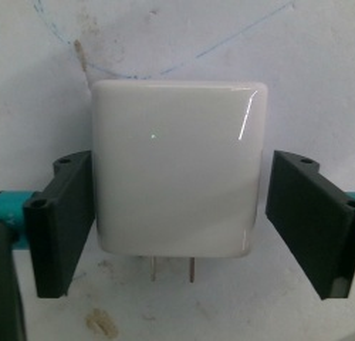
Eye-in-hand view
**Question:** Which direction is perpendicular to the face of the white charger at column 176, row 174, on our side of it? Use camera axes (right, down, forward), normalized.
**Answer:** x=0.00, y=0.23, z=-0.97

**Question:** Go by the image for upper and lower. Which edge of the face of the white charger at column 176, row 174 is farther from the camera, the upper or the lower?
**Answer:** The lower edge.

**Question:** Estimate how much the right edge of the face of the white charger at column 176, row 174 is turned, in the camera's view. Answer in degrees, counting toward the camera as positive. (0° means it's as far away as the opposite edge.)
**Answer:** 0

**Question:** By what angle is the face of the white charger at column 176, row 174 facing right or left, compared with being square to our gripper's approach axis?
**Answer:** Left by 4 degrees.

